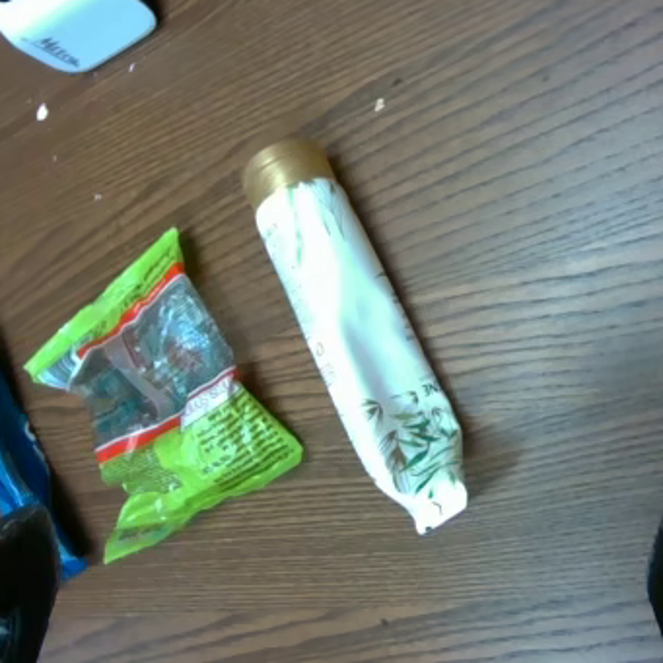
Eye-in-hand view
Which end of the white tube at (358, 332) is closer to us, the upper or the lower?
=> lower
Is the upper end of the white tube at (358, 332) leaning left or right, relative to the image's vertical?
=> left
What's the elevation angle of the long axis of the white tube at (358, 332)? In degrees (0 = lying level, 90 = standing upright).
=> 1°
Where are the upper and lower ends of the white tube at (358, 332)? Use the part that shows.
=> (276, 144) and (442, 524)
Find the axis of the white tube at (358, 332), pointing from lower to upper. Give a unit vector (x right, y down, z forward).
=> [-0.39, -0.91, 0.17]
